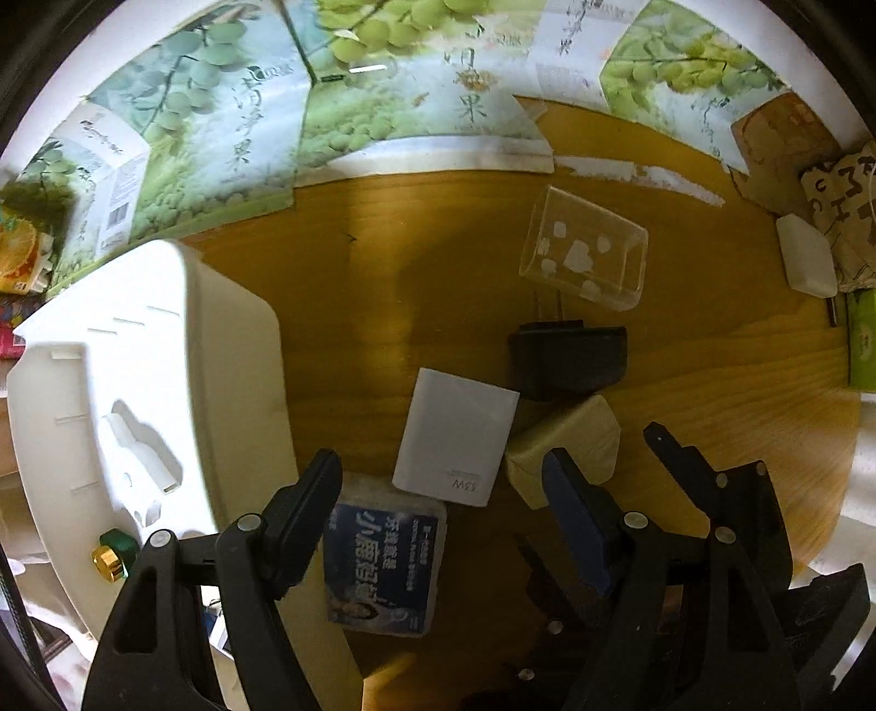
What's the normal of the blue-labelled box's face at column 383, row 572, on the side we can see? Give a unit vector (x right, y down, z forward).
(0.03, -0.02, -1.00)
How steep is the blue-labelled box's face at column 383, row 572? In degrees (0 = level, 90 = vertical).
1°.
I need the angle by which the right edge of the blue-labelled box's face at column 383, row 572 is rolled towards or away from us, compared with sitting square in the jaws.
1° away.
